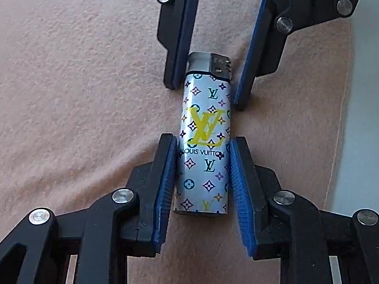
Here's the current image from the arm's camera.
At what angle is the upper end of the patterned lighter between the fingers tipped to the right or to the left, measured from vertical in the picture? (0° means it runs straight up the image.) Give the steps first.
Ends: upper (209,52); lower (199,215)
Result: 3° right
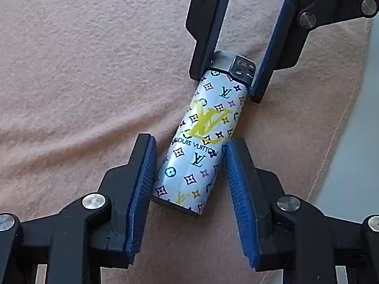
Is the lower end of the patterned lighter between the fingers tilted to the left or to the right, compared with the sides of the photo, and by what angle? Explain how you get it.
Ends: lower (172,208); upper (237,54)
Result: 23° left
